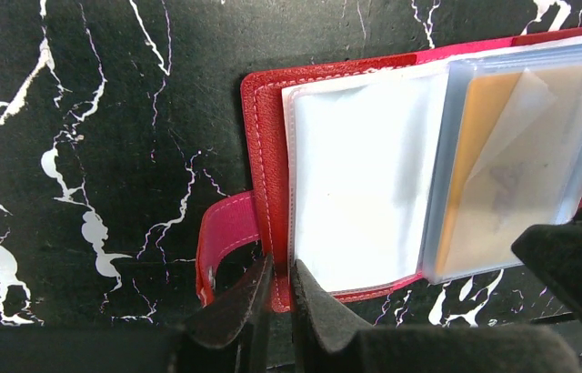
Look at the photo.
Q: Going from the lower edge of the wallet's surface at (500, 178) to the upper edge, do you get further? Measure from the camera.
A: no
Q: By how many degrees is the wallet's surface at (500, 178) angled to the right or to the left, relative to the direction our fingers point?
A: 10° to the right
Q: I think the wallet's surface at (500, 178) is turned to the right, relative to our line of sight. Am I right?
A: yes
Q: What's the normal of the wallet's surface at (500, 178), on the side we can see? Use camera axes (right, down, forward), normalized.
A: x=0.17, y=0.43, z=-0.89
